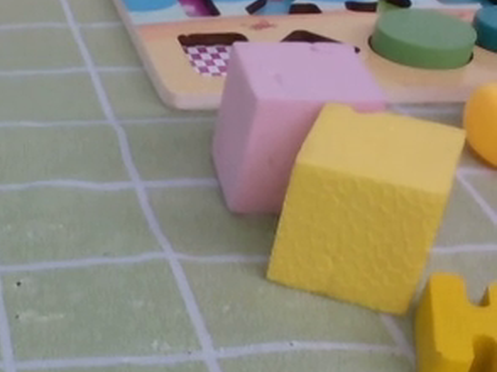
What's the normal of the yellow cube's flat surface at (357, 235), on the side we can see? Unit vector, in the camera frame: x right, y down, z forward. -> [-0.25, 0.44, -0.86]
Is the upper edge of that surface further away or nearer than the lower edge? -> nearer
